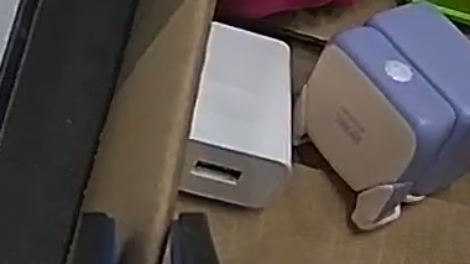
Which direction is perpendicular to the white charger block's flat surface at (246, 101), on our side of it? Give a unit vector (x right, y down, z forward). [0.35, -0.54, -0.77]
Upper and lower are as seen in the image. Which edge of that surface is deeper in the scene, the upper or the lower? upper
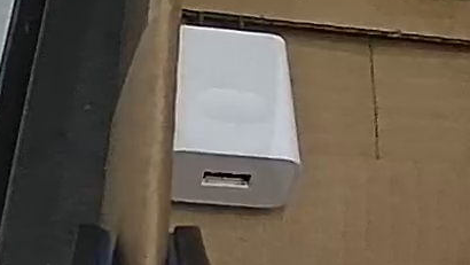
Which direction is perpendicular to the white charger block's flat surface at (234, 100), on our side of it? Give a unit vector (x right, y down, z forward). [0.15, -0.57, -0.81]
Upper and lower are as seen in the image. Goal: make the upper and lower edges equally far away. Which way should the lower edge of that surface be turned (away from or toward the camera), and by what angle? turn it away from the camera by 37 deg
